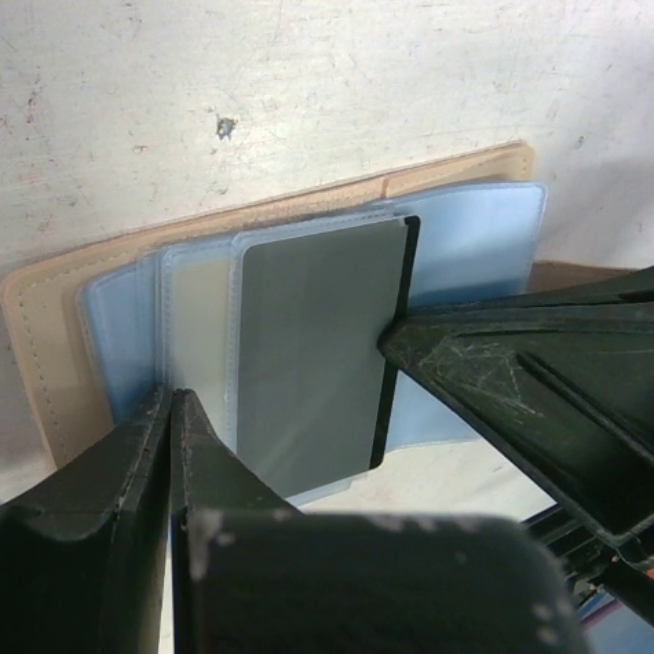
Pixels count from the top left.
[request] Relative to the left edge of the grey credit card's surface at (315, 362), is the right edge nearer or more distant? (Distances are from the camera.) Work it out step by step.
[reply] Normal (right, down, forward): [0.58, 0.43, -0.69]
Result: more distant
